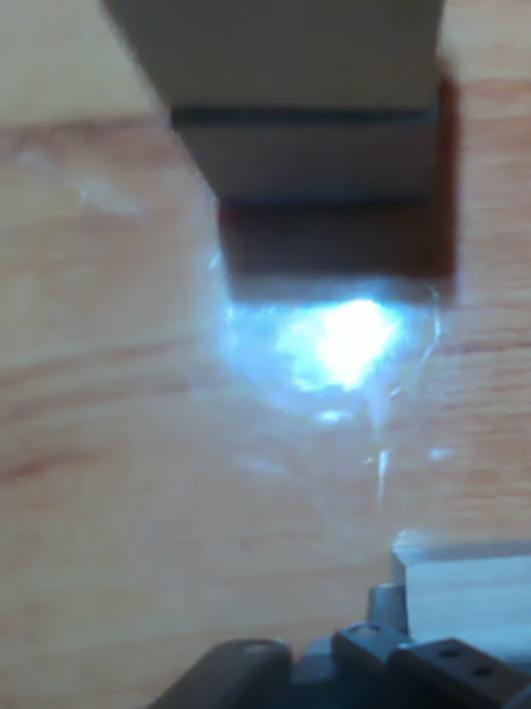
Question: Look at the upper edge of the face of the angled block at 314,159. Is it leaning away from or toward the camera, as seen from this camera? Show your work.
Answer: Normal (right, down, forward): [0.01, 0.99, -0.14]
Result: toward

